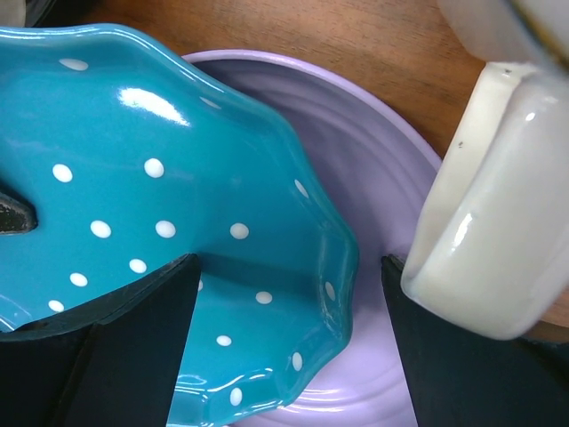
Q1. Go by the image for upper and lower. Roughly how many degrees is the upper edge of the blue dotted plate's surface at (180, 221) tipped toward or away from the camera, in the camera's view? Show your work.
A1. Normal (right, down, forward): x=-0.09, y=0.46, z=-0.88
Result: 31° toward the camera

